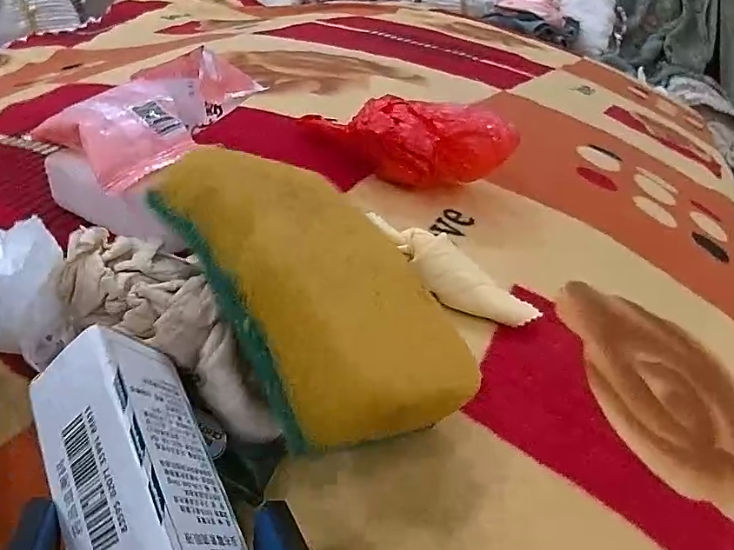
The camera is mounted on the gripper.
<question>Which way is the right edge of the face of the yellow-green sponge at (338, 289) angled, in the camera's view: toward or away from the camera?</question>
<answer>away</answer>
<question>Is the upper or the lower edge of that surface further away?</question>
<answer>upper</answer>
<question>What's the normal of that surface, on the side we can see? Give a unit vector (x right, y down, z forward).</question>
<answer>[0.49, -0.66, -0.57]</answer>
